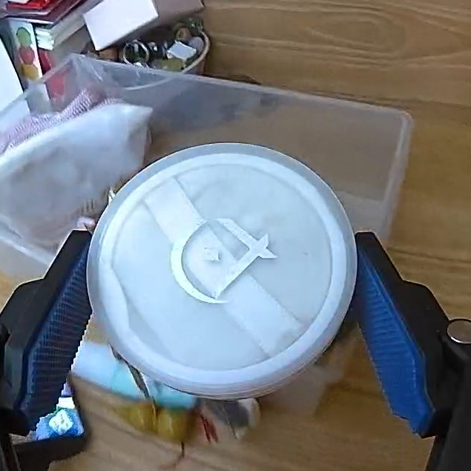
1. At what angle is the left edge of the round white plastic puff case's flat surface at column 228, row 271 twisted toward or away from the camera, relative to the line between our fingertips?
4 degrees away from the camera
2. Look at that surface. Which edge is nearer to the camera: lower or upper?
The lower edge
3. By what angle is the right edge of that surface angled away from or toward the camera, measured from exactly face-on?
3 degrees toward the camera
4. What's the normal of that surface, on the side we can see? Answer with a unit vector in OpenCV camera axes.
(-0.04, -0.41, -0.91)
